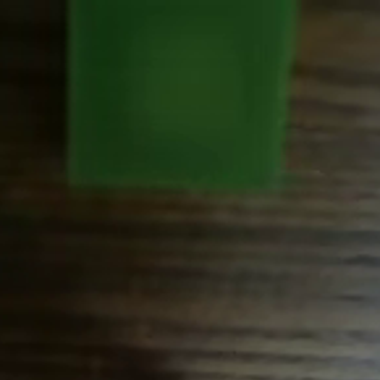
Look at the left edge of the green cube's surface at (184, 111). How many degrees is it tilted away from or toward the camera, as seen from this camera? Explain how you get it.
Normal (right, down, forward): x=0.12, y=0.08, z=-0.99
Result: Toward the camera by 7°
